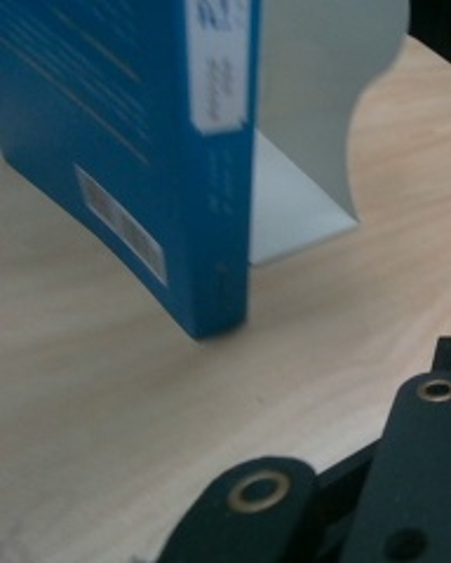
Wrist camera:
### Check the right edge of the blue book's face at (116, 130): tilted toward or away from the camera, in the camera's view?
toward

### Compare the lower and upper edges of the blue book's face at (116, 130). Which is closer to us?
upper

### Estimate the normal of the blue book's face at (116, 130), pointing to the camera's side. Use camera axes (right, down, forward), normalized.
x=-0.82, y=0.43, z=-0.38

